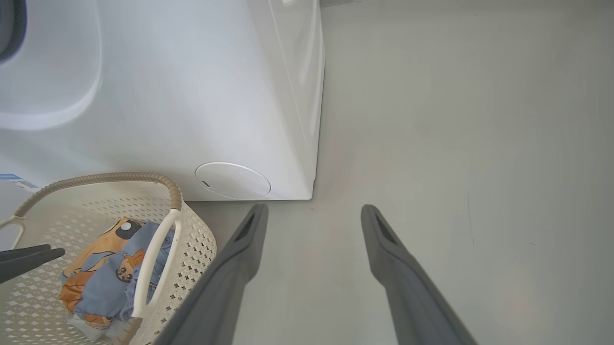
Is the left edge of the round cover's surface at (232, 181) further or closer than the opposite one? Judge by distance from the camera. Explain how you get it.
Normal (right, down, forward): [-0.08, 0.80, -0.59]
Result: further

